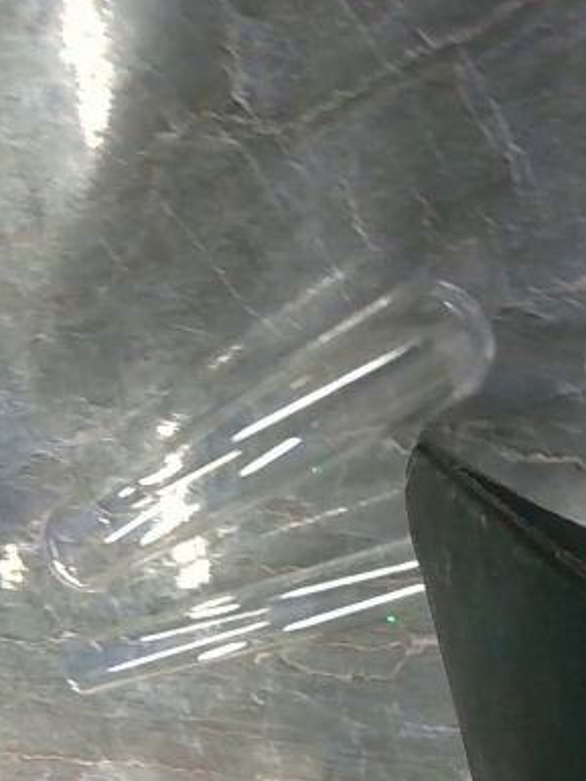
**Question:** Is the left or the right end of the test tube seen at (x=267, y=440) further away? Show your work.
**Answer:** Ends: right (x=479, y=307); left (x=55, y=572)
Axis, left to right (right, down, forward): [0.72, -0.47, -0.51]
Result: left

